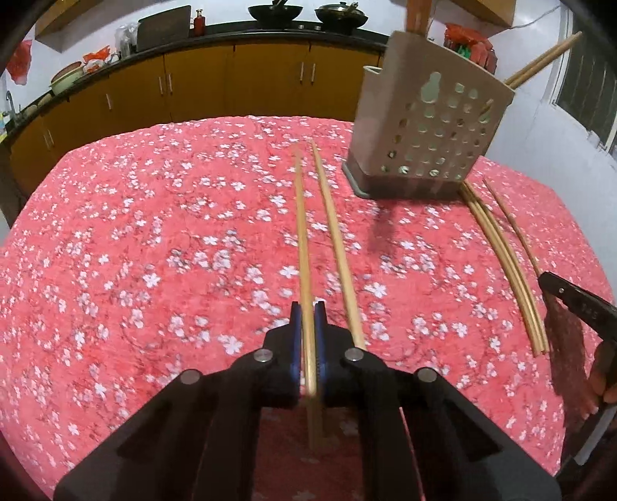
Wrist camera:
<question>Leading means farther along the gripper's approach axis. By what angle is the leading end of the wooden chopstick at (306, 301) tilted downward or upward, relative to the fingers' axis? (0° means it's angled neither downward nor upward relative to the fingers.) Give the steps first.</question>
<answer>Ends: upper (297, 151); lower (317, 450)
Axis, lower to upper (right, down, forward): (-0.06, -0.75, 0.66)
Fingers: (-0.01, -0.26, 0.97)
Result: 34° up.</answer>
